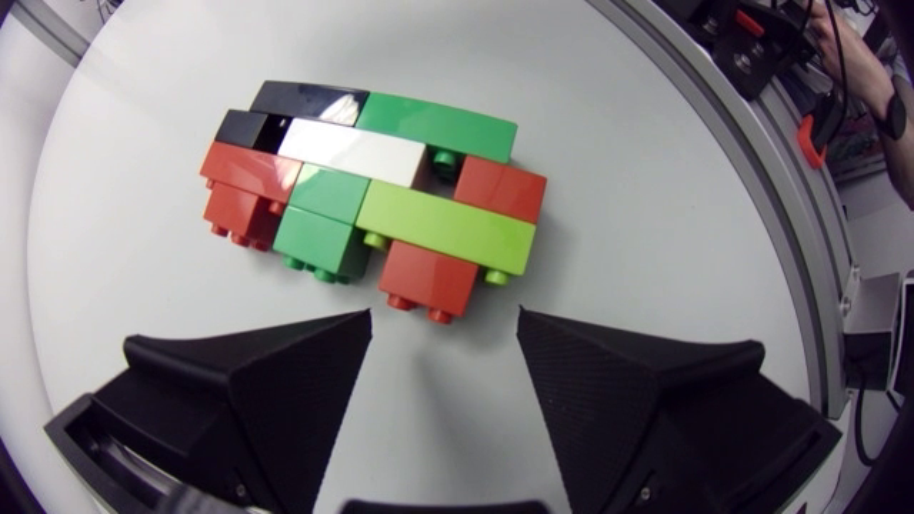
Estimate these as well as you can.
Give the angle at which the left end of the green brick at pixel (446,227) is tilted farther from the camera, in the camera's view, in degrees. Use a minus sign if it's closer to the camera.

7

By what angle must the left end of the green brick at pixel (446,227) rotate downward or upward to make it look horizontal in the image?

Turn it 17 degrees down.

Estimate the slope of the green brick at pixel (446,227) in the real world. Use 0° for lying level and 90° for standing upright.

0 degrees.

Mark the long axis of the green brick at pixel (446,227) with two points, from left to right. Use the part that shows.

(362,201) and (529,253)

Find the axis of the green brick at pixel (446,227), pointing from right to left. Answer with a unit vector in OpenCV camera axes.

[-0.95, -0.30, 0.06]

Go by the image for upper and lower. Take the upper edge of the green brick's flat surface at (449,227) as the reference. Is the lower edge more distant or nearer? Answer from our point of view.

Nearer.

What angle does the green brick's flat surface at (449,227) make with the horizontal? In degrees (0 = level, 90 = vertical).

0 degrees.

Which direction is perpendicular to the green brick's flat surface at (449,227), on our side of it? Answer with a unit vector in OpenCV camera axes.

[-0.02, -0.12, -0.99]

